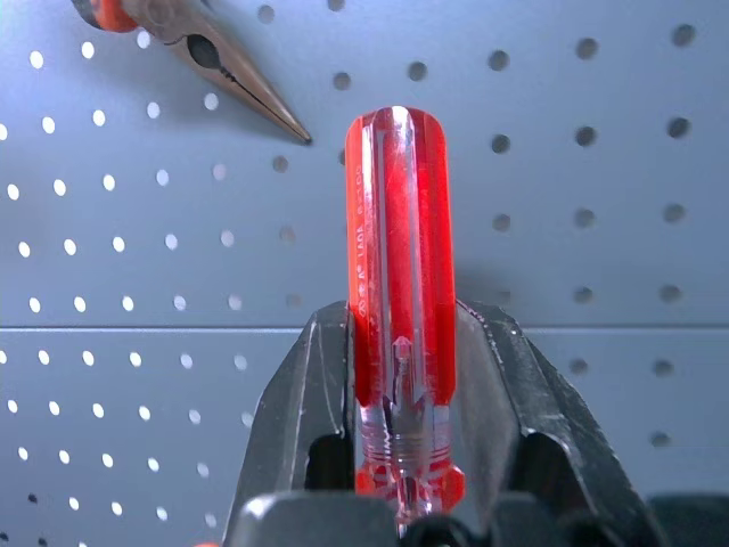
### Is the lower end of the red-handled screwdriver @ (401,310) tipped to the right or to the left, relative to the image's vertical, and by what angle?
Right by 2 degrees

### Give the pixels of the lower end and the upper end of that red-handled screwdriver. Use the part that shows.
(408,529) and (395,106)

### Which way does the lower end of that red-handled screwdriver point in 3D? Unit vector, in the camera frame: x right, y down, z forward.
[0.03, 1.00, -0.04]

